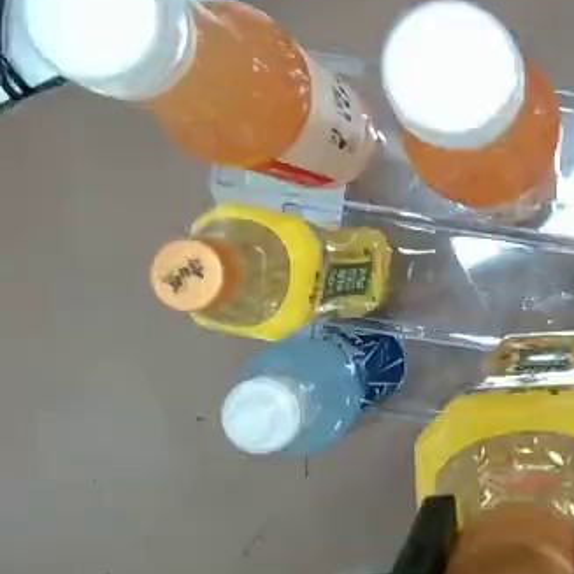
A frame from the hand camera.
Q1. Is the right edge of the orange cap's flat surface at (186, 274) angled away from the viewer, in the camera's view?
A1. No.

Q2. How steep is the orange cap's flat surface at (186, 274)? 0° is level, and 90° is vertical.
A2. 2 degrees.

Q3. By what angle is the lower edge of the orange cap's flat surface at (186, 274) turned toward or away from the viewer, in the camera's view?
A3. 0 degrees.

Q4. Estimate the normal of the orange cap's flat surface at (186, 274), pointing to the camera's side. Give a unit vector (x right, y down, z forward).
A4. [-0.34, 0.01, -0.94]

